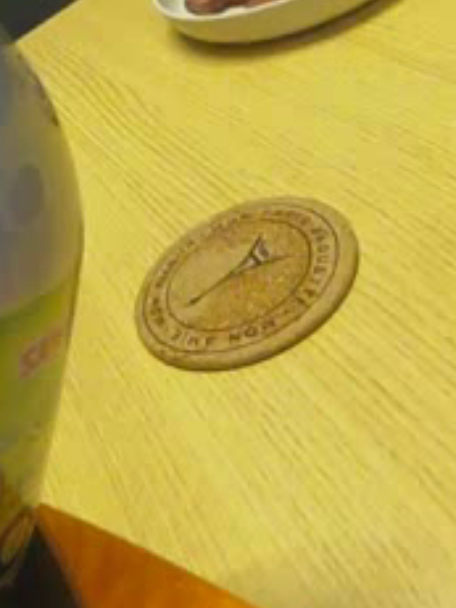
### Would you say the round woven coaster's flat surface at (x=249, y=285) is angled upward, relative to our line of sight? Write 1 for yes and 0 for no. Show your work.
Normal (right, down, forward): (-0.39, -0.61, -0.69)
Result: 1

